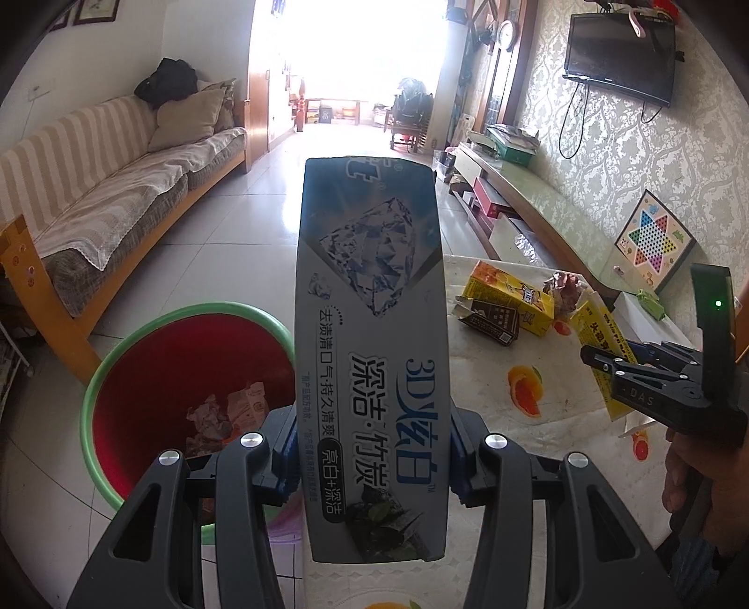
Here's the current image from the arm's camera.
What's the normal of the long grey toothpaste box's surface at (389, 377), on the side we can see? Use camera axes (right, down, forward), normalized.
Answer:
x=0.09, y=-0.20, z=-0.98
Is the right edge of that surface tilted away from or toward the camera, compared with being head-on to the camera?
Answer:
away
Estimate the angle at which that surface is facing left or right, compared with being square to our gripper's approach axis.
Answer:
5° right
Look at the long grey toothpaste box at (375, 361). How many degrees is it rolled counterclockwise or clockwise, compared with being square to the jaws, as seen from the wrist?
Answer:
2° counterclockwise
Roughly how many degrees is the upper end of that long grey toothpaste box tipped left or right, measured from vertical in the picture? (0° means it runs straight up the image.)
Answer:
1° left
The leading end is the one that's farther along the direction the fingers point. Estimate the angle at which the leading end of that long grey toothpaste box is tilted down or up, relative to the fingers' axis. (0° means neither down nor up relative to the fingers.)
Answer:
65° up
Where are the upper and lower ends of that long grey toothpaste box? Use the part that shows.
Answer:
(371, 154) and (379, 565)
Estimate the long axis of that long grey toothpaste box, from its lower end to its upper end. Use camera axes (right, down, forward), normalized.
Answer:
x=-0.02, y=-0.98, z=0.20
